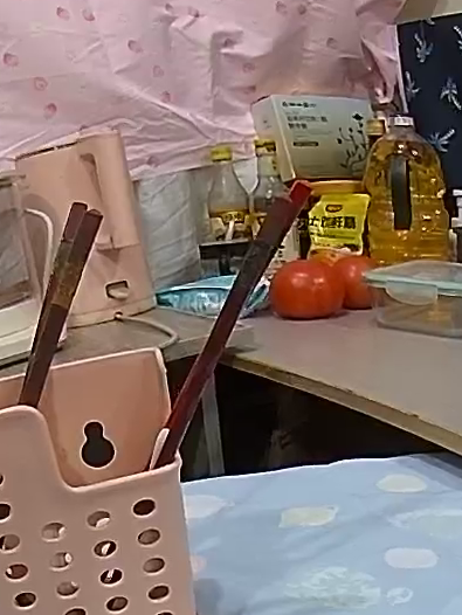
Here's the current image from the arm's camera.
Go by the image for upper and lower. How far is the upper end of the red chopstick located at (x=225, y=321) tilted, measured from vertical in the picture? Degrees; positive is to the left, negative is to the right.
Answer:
-26
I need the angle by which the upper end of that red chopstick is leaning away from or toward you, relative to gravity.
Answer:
2 deg away.
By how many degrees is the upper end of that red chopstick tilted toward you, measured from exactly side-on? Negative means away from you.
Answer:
8
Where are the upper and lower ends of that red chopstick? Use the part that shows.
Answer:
(x=299, y=179) and (x=156, y=469)
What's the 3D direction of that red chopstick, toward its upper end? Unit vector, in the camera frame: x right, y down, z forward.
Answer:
(0.41, -0.90, -0.10)
